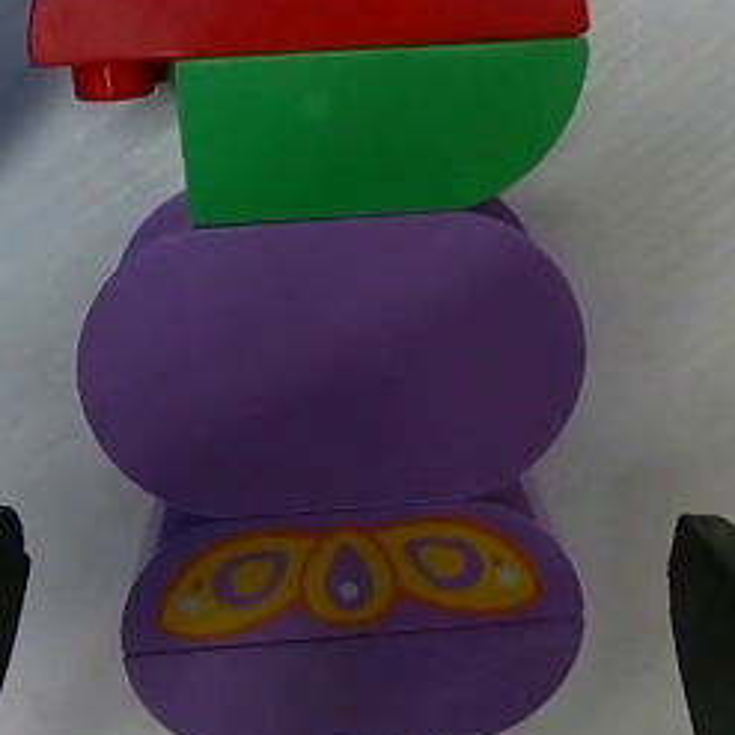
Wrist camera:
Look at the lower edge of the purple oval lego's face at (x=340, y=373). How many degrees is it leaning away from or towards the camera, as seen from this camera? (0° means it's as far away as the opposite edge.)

away from the camera by 19°

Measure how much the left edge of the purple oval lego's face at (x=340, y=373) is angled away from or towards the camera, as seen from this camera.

towards the camera by 2°

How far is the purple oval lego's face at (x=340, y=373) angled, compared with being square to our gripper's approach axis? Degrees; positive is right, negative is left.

5

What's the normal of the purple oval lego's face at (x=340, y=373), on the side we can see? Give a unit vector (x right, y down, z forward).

[0.06, 0.33, -0.94]

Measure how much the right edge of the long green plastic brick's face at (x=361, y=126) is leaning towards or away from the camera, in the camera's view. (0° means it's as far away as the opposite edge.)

away from the camera by 3°

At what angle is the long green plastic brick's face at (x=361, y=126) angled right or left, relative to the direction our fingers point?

right by 6°

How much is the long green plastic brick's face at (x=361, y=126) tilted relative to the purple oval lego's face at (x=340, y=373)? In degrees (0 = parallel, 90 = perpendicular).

1°

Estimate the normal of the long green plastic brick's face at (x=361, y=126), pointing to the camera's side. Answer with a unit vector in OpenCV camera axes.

[0.06, 0.33, -0.94]

